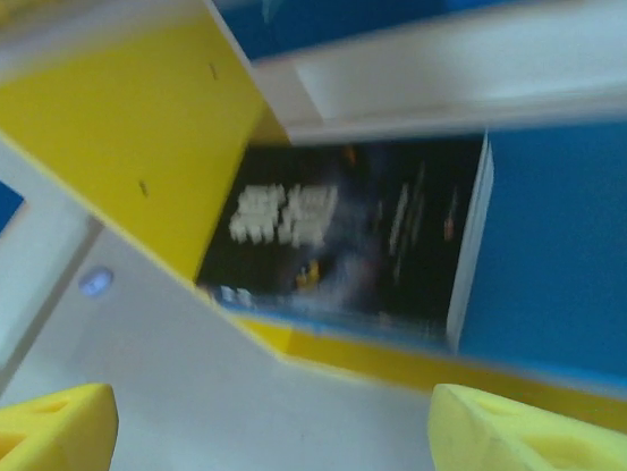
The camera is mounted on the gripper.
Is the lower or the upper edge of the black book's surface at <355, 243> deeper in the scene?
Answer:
the upper edge
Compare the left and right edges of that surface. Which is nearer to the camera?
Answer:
the right edge
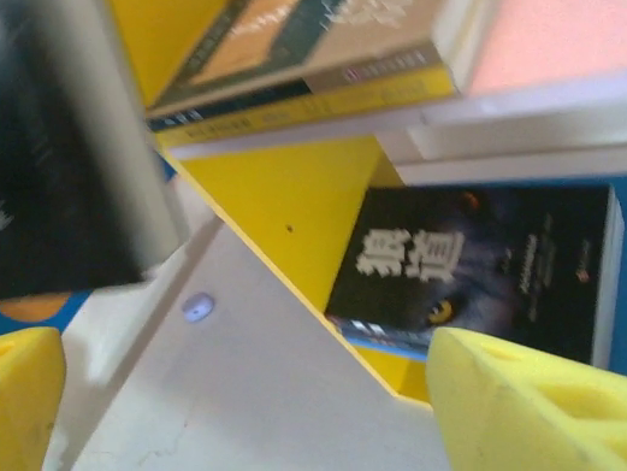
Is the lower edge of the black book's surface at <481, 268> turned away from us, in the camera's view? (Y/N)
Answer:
N
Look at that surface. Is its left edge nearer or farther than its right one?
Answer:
farther
